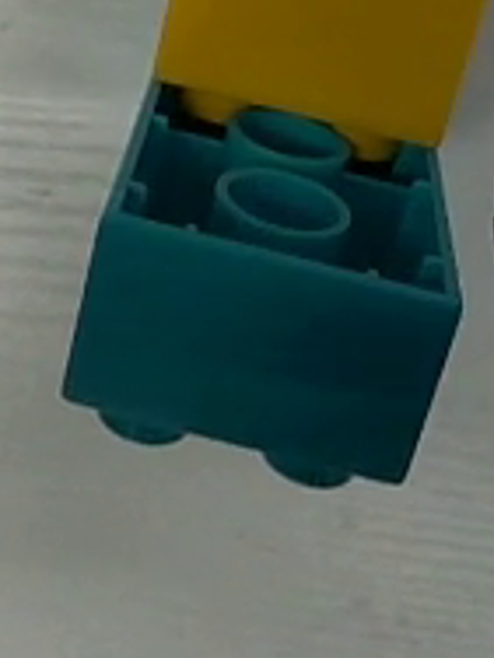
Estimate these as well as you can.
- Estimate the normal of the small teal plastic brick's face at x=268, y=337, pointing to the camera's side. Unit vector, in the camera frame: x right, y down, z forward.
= [-0.03, 0.53, -0.85]
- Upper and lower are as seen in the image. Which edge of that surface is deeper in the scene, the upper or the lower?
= lower
